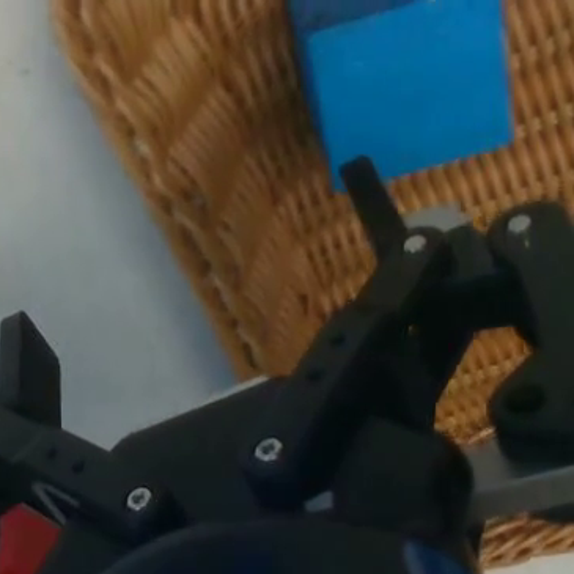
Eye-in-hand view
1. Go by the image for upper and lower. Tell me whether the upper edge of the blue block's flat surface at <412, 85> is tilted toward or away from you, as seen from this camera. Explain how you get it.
Normal (right, down, forward): (0.07, 0.52, -0.85)
Result: Toward.
